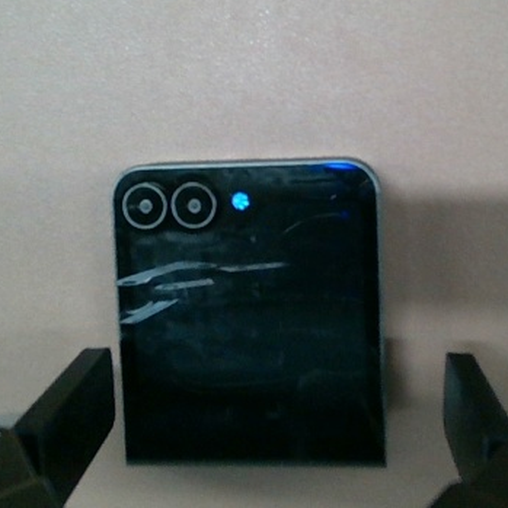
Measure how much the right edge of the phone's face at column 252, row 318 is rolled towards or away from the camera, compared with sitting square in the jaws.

3° towards the camera.

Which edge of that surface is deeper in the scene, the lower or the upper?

The lower edge.

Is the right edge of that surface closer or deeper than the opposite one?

Closer.

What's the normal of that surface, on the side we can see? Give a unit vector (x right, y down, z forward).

(-0.16, 0.21, -0.97)

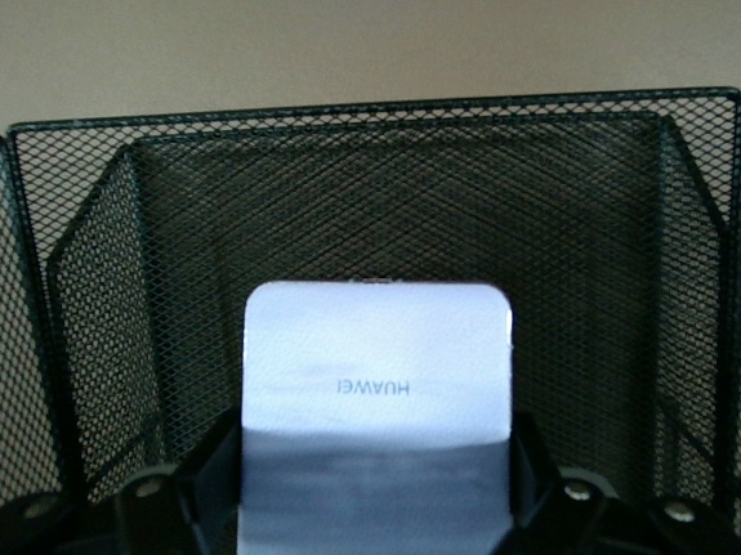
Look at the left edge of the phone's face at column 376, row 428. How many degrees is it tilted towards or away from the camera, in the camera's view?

7° away from the camera.

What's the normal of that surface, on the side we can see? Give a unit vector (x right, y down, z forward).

(-0.13, -0.04, -0.99)

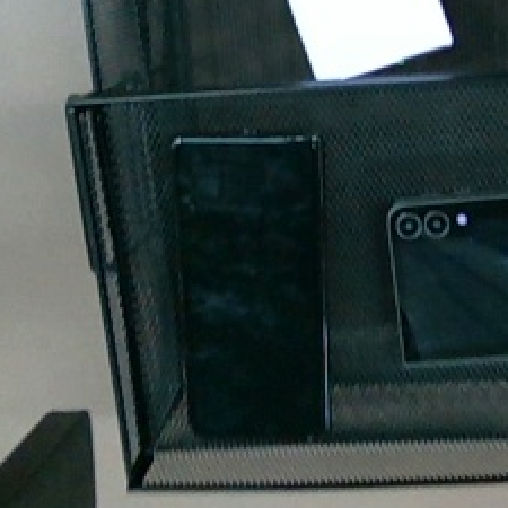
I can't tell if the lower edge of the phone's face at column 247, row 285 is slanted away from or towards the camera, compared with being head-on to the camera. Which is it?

Away from the camera.

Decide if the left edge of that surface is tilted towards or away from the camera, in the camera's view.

Away from the camera.

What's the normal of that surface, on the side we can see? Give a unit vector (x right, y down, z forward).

(-0.20, 0.37, -0.91)

